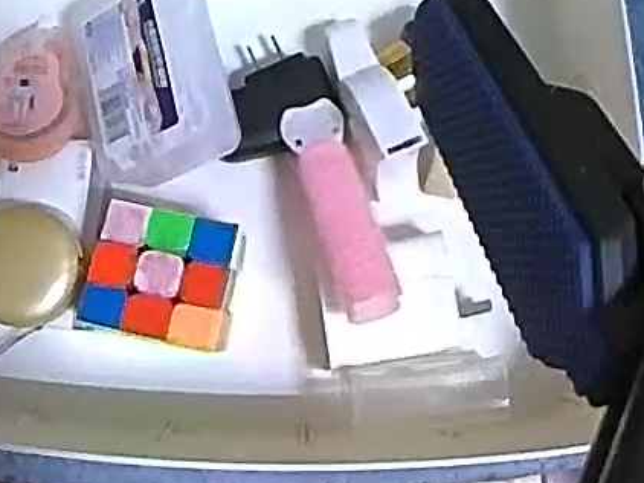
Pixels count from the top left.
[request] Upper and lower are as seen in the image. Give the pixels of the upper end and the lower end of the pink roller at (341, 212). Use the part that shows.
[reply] (305, 103) and (376, 320)
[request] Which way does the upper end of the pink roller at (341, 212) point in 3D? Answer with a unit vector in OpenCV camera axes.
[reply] x=-0.26, y=-0.83, z=0.49
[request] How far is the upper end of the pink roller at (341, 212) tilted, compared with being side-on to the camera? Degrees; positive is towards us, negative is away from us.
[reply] -31
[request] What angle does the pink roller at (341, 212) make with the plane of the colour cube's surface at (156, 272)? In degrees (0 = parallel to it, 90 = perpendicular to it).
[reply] 22°.
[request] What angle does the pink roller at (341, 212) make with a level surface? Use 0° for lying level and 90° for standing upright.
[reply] 22°.
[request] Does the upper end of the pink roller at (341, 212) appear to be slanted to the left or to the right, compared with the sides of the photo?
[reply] Left.
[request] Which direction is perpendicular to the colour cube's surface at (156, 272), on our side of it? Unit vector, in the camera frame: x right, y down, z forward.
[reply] x=0.00, y=-0.15, z=-0.99
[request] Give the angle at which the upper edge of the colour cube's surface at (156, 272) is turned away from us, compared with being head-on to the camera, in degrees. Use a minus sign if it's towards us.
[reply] 7
